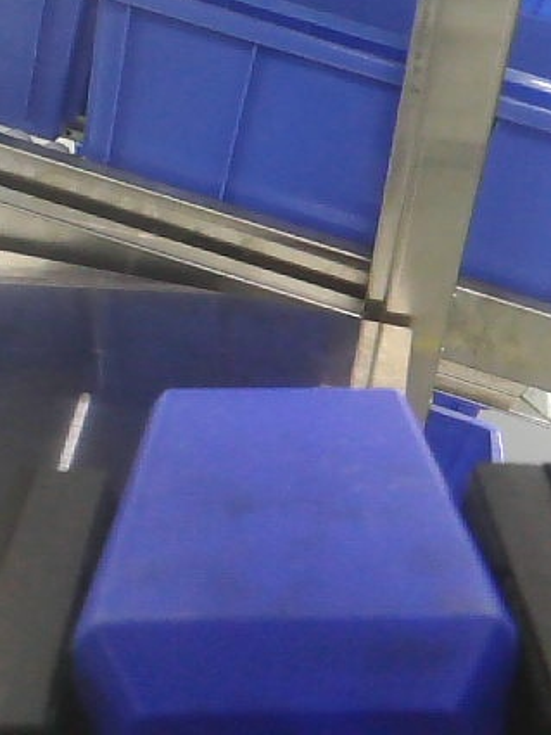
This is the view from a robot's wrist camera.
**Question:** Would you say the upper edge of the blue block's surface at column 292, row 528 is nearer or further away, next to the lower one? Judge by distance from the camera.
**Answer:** further away

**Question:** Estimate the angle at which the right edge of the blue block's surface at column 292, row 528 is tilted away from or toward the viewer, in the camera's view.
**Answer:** toward the viewer by 1°

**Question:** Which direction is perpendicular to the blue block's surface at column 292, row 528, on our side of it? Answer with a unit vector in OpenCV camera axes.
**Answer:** (-0.02, -0.91, -0.42)

